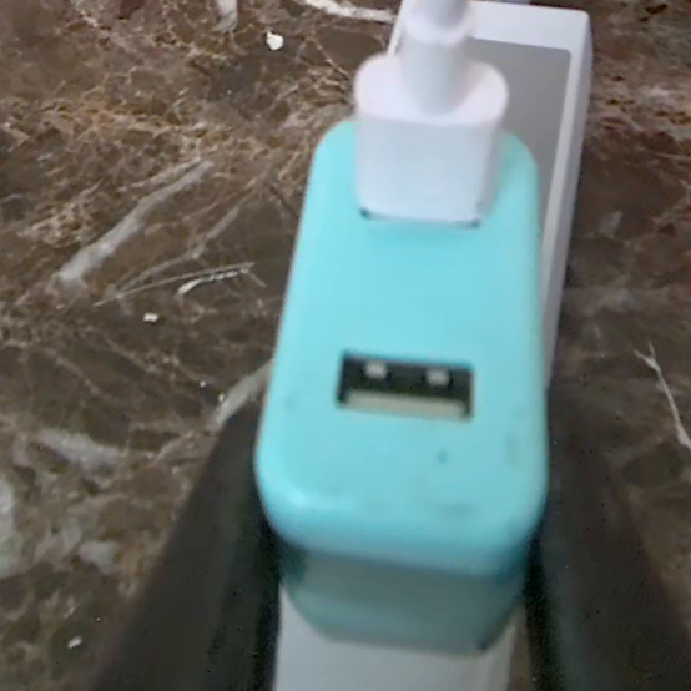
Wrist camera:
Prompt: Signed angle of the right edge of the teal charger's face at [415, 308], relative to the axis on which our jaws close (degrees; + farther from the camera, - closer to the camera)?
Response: -2

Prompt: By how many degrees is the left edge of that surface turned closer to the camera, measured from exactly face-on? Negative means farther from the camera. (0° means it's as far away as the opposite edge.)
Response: -2

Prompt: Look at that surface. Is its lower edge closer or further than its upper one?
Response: closer

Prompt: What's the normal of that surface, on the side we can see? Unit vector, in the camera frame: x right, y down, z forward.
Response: [-0.09, -0.33, -0.94]

